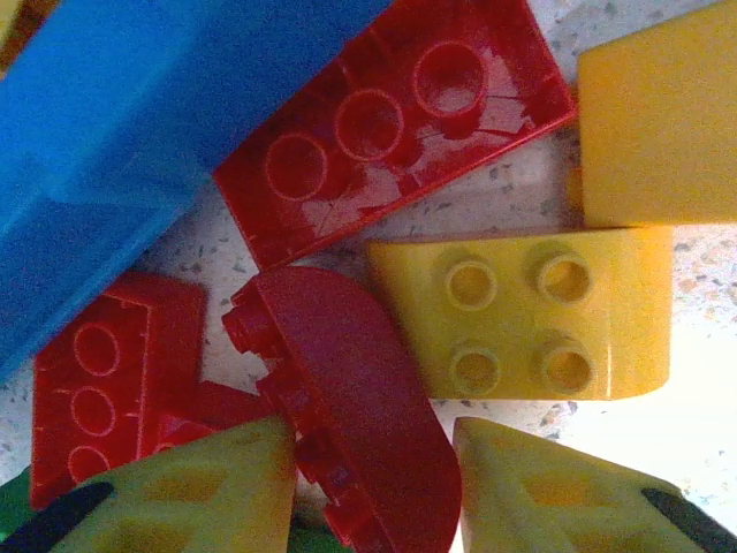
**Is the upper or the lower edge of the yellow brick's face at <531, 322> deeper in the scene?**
lower

